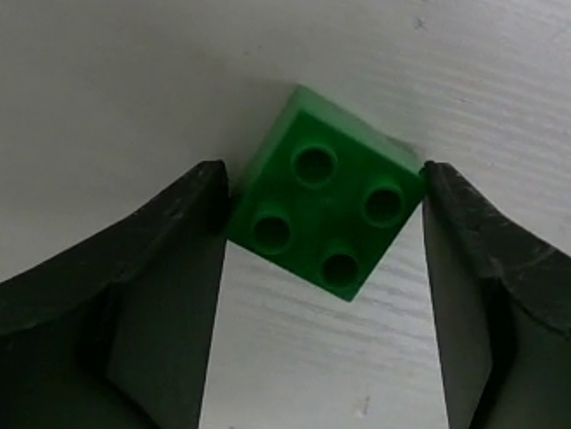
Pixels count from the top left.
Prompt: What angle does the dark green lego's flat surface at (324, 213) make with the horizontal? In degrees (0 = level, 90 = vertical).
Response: 4 deg

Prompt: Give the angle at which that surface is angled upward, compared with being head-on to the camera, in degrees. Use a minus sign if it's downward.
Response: -22

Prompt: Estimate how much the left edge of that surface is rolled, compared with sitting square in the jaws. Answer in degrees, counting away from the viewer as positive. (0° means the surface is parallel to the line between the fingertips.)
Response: -3

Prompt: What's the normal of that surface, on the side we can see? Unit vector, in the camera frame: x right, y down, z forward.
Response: [-0.04, 0.38, -0.92]

